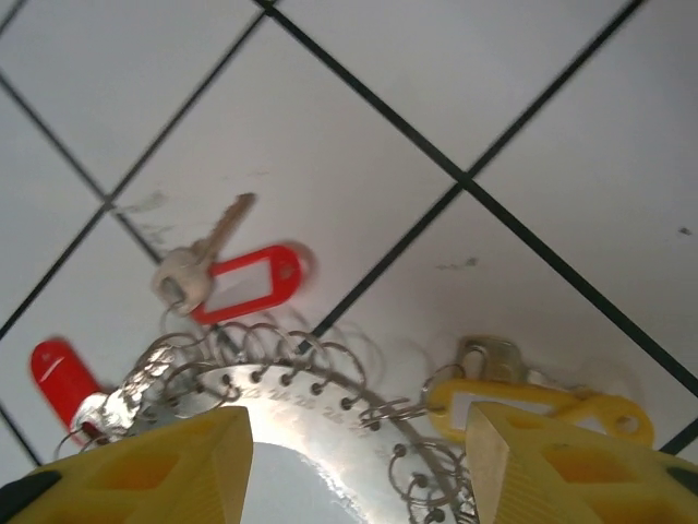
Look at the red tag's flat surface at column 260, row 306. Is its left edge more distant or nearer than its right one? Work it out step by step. Normal (right, down, forward): (-0.31, -0.09, -0.95)
Result: more distant
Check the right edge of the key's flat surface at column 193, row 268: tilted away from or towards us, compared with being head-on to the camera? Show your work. Normal (right, down, forward): (-0.24, -0.05, -0.97)
Result: towards
